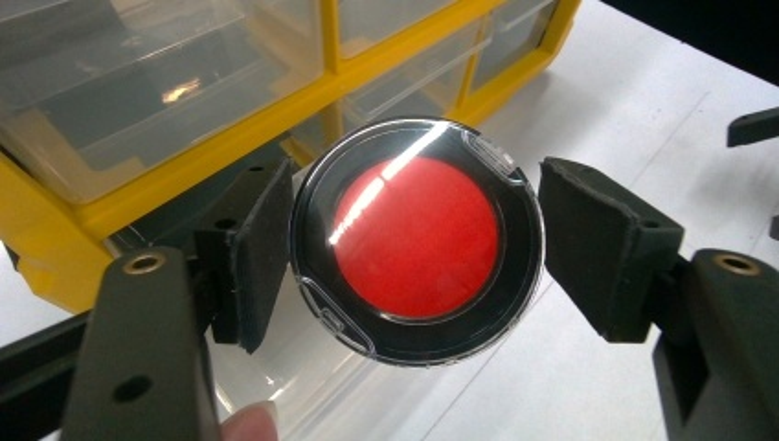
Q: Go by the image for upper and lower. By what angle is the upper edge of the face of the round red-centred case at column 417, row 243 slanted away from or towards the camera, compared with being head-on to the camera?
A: Away by 9 degrees
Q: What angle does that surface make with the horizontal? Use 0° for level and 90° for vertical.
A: 19 degrees
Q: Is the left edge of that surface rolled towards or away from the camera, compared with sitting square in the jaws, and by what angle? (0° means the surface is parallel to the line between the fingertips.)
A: Towards by 1 degree
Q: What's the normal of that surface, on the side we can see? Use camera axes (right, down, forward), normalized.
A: [0.02, -0.20, -0.98]
